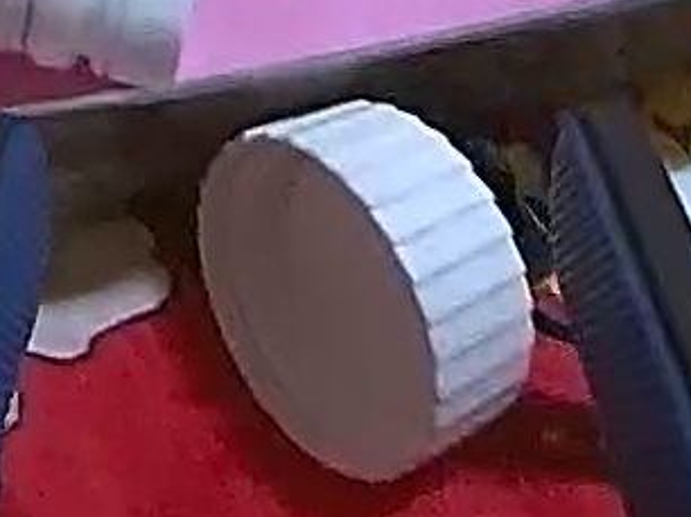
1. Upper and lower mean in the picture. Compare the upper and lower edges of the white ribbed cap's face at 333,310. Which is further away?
lower
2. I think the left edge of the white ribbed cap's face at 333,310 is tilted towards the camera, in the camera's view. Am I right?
no
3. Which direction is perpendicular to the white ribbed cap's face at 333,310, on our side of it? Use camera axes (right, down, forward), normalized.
x=-0.73, y=0.32, z=-0.61
